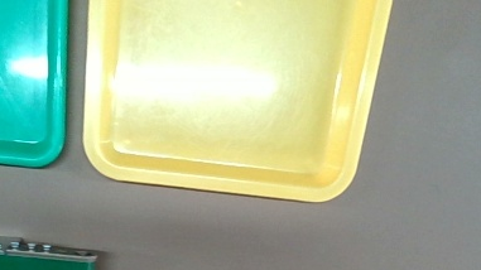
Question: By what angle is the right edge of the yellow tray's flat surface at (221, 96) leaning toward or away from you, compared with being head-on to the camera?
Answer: 6° away

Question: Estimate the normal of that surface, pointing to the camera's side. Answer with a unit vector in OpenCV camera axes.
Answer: (0.14, 0.00, -0.99)

